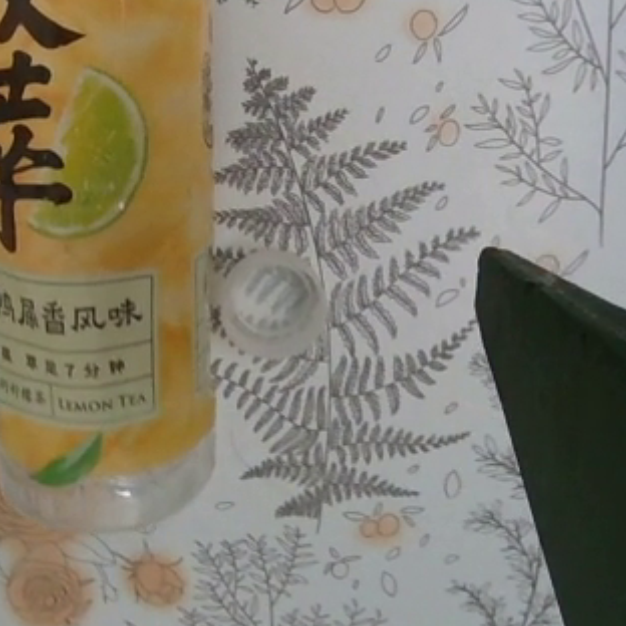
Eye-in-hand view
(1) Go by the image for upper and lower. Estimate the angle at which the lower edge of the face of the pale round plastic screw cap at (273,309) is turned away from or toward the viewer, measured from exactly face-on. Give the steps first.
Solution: Normal (right, down, forward): (0.12, 0.41, -0.90)
Result: away by 24 degrees
